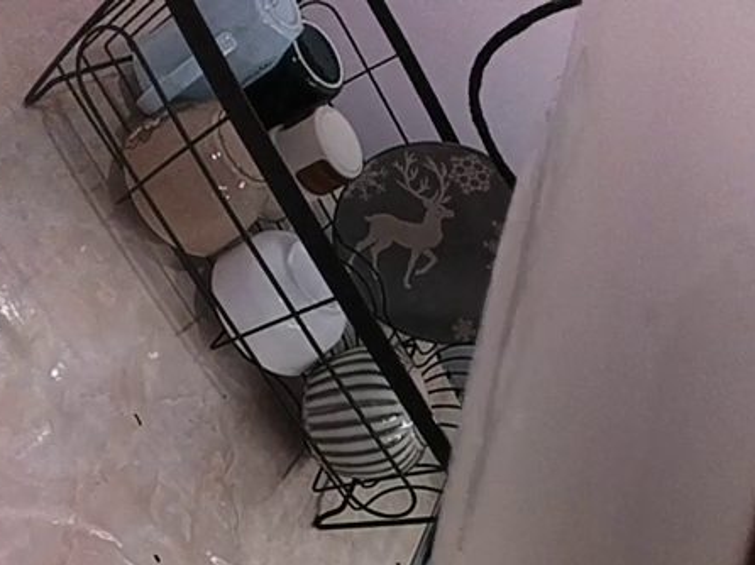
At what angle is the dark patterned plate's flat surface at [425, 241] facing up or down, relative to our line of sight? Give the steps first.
Normal (right, down, forward): [-0.27, 0.38, -0.88]
Result: 19 degrees down.
